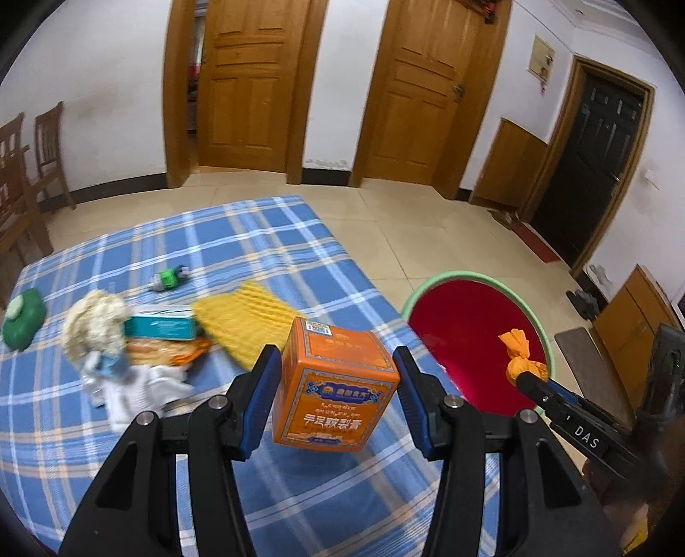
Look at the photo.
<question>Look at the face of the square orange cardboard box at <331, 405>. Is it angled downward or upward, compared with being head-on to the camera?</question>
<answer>Down</answer>
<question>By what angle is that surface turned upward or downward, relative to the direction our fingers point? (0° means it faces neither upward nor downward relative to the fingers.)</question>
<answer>2° down</answer>
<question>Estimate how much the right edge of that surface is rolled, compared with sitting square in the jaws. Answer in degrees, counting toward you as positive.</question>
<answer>-6</answer>
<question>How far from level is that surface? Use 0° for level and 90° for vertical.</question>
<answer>63°</answer>
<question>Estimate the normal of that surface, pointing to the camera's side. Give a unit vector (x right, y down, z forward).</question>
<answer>x=0.12, y=0.28, z=-0.95</answer>
